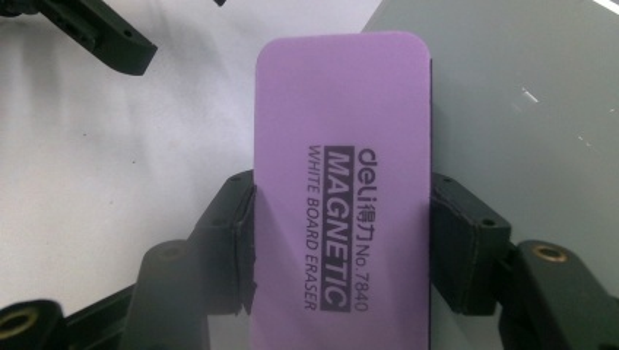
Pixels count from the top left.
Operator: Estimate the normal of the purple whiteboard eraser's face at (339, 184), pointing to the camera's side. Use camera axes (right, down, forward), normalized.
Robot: (-0.17, -0.01, -0.99)
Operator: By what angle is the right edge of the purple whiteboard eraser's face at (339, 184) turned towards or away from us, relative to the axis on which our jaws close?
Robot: 10 deg towards us
